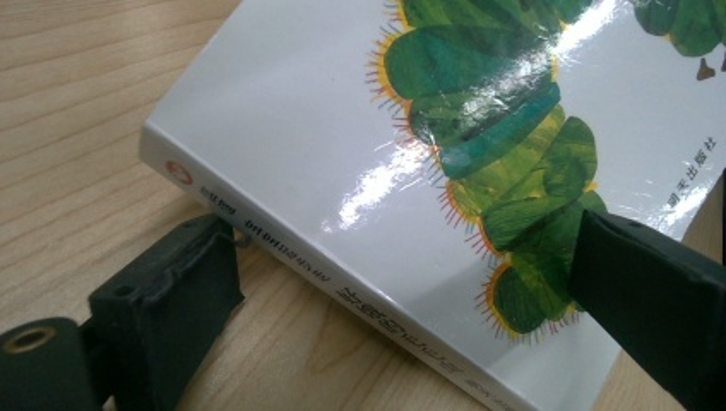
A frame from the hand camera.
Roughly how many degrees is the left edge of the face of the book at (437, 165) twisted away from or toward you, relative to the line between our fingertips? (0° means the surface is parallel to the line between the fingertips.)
16° toward.
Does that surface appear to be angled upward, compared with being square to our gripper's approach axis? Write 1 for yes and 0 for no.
1
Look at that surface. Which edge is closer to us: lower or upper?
Lower.
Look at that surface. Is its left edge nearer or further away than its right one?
Nearer.
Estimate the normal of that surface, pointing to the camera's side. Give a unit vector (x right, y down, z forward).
[0.28, -0.13, -0.95]
